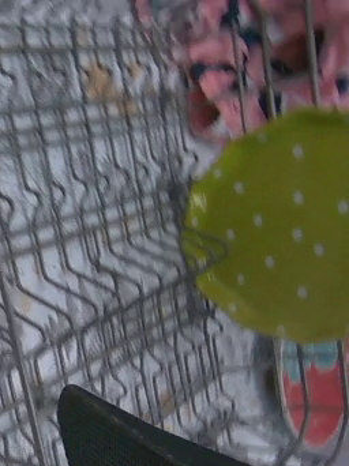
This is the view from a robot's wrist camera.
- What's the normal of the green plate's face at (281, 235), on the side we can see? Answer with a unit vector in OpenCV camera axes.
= x=-0.48, y=0.14, z=-0.87
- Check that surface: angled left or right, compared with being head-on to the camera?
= Left.
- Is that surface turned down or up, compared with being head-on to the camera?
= Down.
